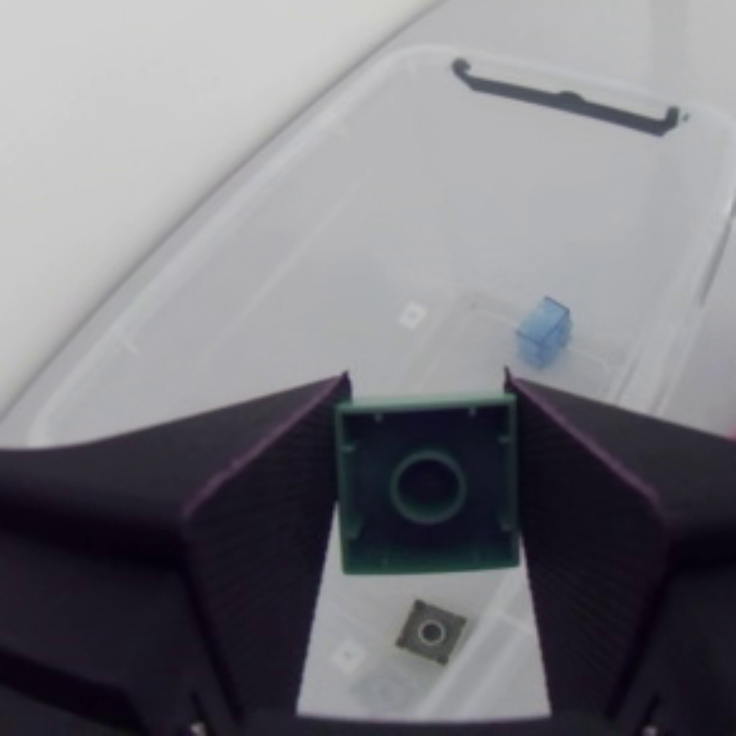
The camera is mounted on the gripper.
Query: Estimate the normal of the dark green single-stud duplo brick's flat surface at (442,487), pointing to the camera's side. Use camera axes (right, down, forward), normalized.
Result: x=-0.12, y=0.13, z=-0.98
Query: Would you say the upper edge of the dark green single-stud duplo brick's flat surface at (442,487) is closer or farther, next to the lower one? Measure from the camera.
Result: Closer
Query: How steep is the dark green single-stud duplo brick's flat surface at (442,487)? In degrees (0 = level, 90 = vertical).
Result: 37 degrees
